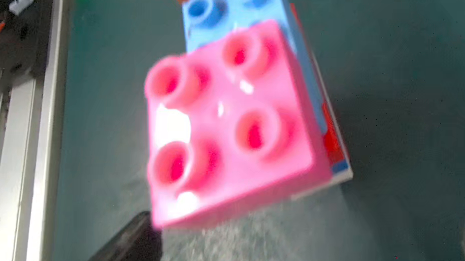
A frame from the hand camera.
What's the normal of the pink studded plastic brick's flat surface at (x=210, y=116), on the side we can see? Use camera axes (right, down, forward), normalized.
(-0.34, -0.20, -0.92)
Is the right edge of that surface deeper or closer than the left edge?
Closer
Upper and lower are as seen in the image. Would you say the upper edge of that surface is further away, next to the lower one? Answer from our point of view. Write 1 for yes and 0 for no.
1
